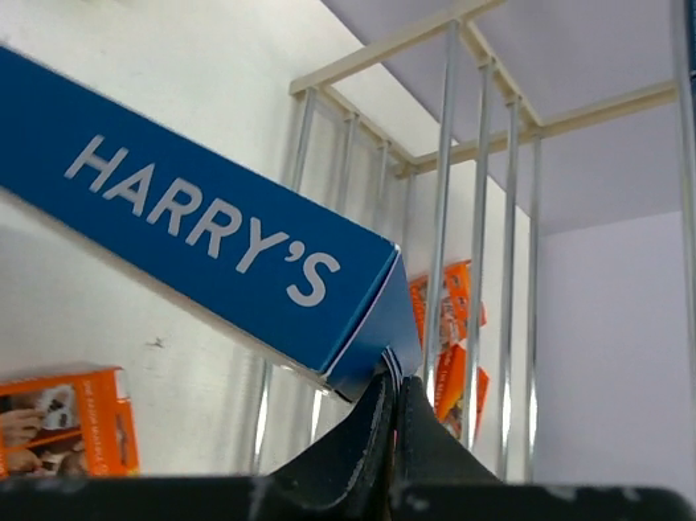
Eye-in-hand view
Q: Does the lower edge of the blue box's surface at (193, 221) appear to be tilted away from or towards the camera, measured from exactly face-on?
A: towards the camera
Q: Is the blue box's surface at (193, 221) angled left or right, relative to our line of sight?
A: left
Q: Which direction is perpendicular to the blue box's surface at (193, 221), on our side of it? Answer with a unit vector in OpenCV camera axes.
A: [-0.09, -0.37, -0.92]
